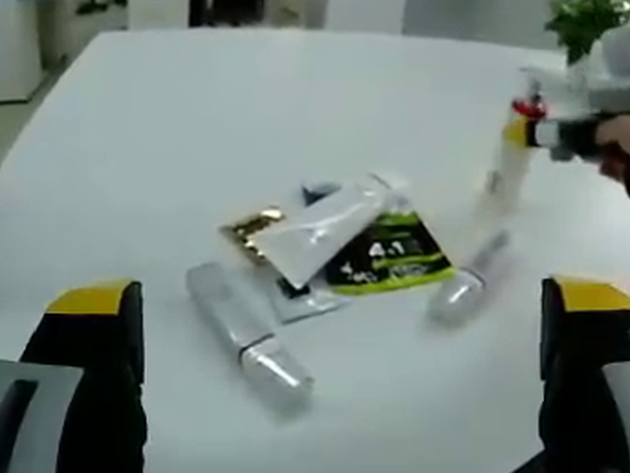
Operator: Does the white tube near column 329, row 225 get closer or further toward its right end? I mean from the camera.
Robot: Further
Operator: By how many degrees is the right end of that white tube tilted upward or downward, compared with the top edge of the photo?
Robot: 36 degrees up
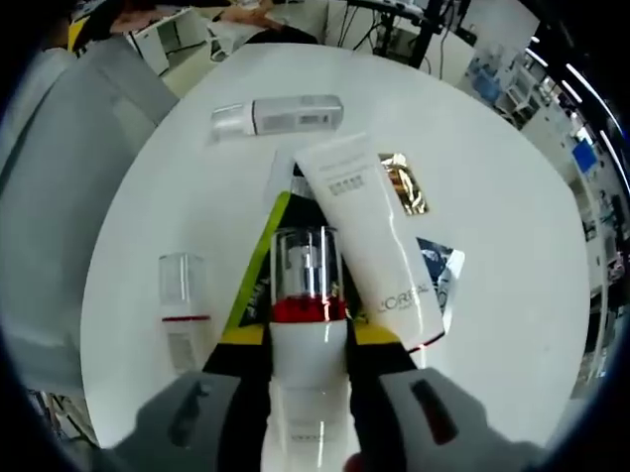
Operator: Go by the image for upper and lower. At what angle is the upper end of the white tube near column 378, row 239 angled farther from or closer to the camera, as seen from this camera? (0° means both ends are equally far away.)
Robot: 17 degrees farther
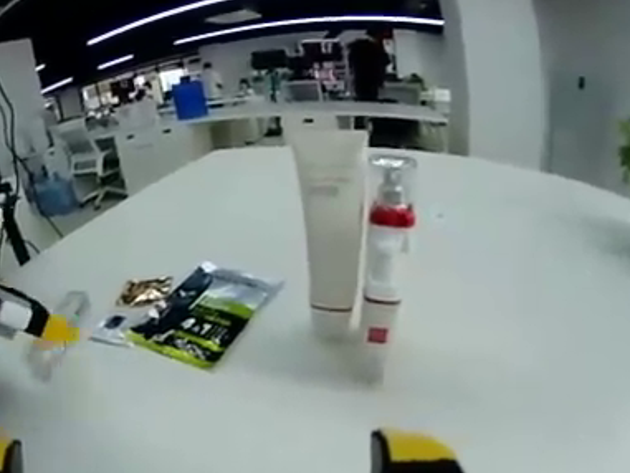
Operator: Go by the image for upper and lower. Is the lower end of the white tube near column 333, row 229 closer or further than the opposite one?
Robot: Further
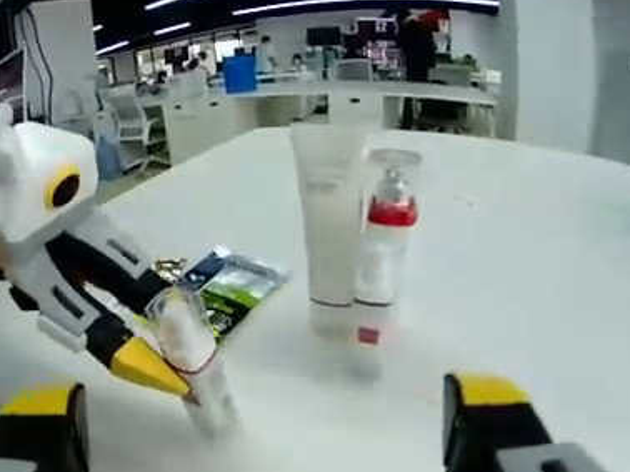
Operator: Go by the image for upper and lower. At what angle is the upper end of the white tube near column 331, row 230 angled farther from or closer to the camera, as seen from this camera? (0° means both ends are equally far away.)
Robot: 26 degrees closer
